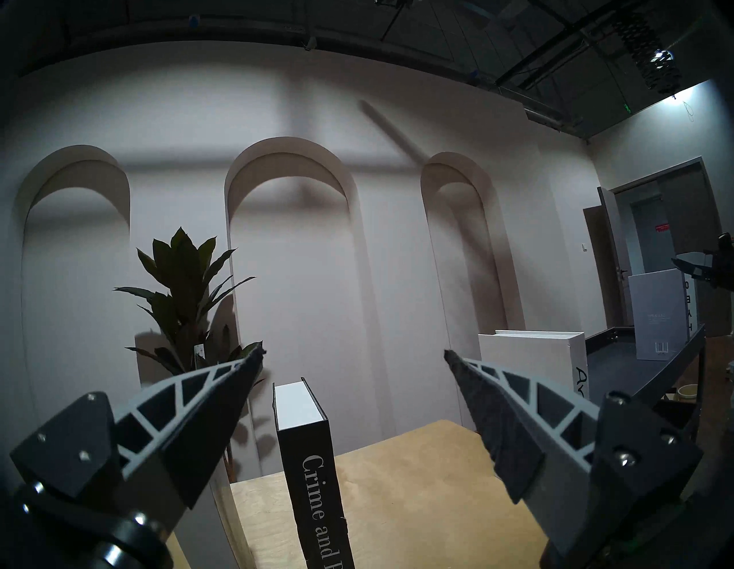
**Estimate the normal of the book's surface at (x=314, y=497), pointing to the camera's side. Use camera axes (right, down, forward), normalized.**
[0.30, -0.11, -0.95]

